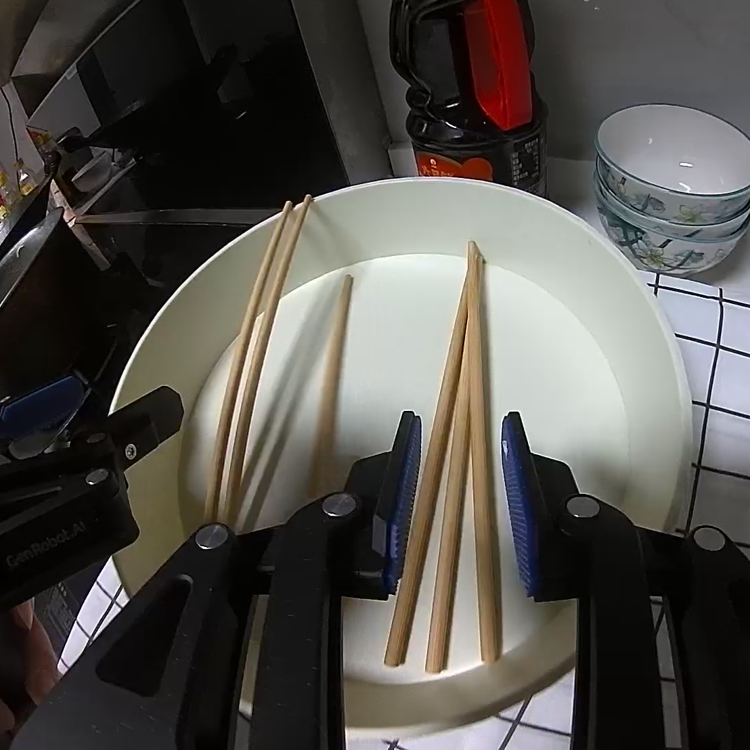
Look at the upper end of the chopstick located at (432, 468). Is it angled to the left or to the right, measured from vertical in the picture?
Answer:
to the right
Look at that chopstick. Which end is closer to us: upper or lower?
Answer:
the lower end
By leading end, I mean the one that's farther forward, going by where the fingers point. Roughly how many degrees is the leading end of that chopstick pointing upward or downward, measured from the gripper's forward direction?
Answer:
upward by 39 deg
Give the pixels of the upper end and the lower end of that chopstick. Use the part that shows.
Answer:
(471, 265) and (394, 666)
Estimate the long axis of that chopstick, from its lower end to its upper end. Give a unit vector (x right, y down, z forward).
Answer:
x=0.26, y=-0.86, z=0.45
